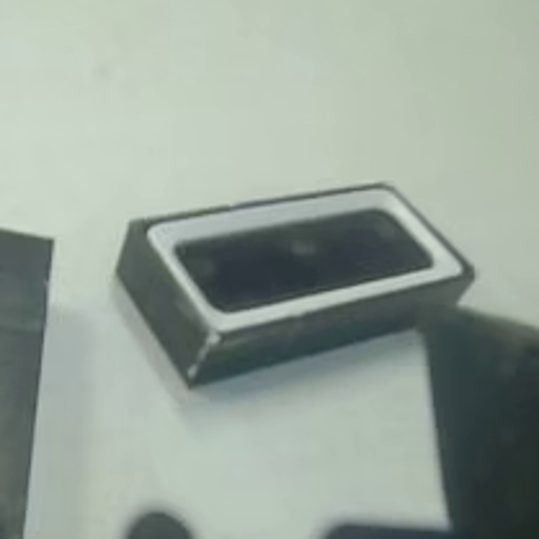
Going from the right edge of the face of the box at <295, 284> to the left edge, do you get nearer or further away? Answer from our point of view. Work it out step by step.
Normal (right, down, forward): [0.37, -0.71, -0.60]
Result: nearer
